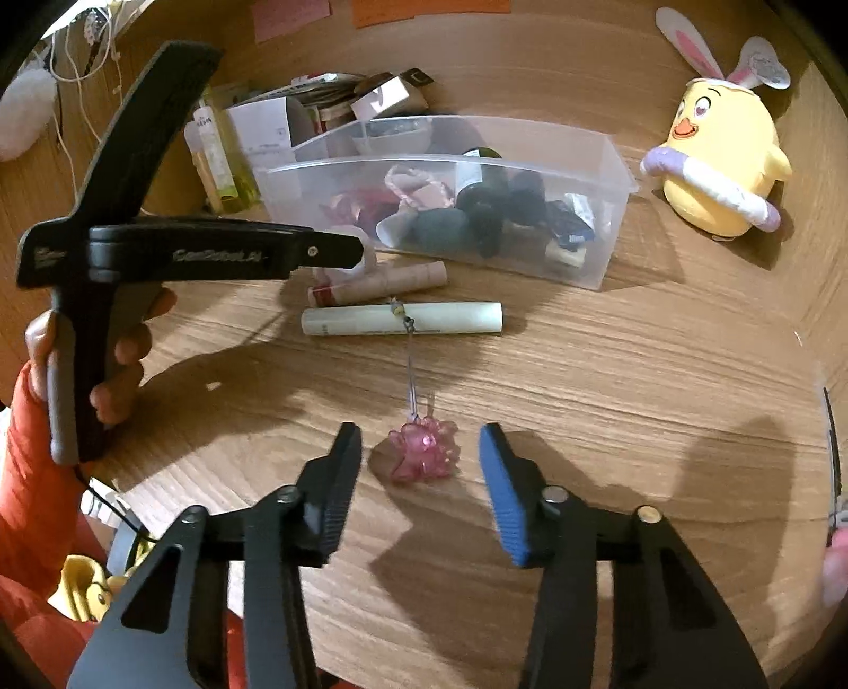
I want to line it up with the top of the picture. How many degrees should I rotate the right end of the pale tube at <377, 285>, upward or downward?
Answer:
turn it down by 13 deg
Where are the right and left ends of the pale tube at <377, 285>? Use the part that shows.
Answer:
<446, 271> and <308, 302>
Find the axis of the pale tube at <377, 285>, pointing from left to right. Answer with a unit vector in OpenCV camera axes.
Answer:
(0.97, -0.22, 0.09)
